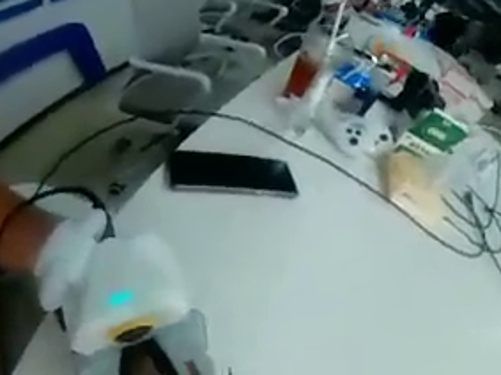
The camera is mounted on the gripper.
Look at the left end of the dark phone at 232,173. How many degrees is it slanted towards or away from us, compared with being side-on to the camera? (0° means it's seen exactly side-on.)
towards by 16 deg
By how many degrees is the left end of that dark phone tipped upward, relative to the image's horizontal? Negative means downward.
6
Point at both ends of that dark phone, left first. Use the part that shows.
165,168 and 300,182
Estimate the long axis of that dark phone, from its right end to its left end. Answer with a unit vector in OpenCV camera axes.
[-0.94, -0.12, -0.31]
